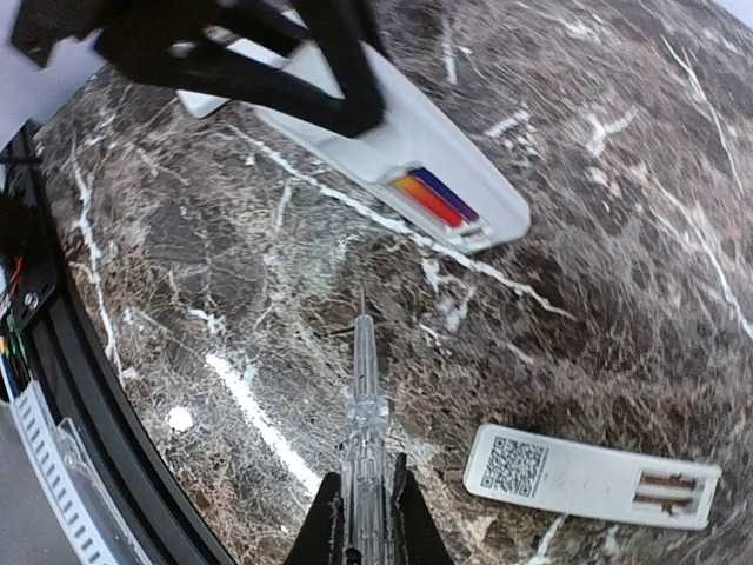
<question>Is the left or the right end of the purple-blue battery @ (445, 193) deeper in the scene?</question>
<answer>Right</answer>
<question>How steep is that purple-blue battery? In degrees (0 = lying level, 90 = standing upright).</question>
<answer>53°</answer>
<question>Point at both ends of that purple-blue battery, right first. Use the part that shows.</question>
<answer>(475, 221) and (414, 167)</answer>
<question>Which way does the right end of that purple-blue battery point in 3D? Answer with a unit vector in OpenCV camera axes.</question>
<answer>x=0.68, y=0.36, z=0.63</answer>
